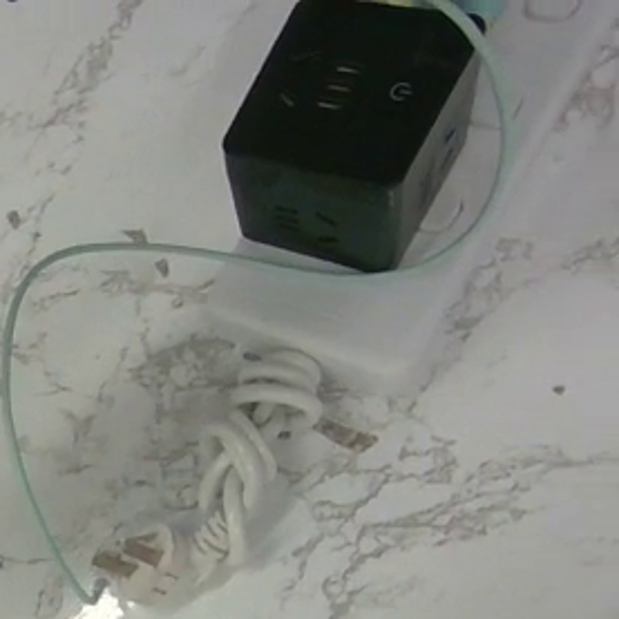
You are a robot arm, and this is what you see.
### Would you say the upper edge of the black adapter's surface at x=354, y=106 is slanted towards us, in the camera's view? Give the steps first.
Normal (right, down, forward): [-0.06, -0.38, -0.92]
Result: no

